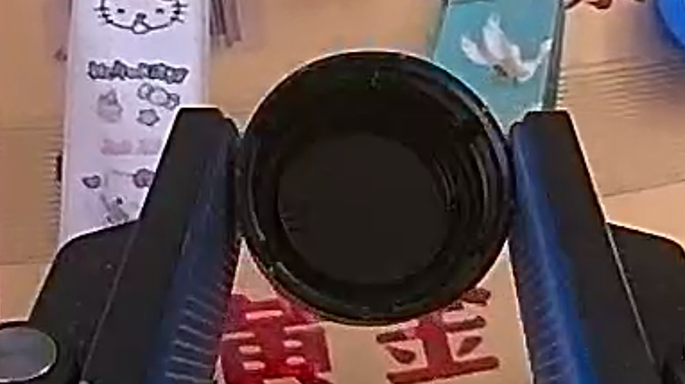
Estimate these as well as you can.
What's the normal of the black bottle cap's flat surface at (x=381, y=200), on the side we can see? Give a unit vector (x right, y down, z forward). x=0.00, y=0.23, z=-0.97
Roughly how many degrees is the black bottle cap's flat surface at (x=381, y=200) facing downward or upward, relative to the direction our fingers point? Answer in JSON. {"direction": "up", "degrees": 20}
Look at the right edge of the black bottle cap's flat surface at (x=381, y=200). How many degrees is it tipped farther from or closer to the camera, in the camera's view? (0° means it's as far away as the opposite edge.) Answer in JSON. {"direction": "farther", "degrees": 2}
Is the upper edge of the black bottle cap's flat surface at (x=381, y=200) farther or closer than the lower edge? Closer.
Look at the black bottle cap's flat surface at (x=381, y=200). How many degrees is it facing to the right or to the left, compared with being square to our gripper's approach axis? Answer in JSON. {"direction": "right", "degrees": 2}
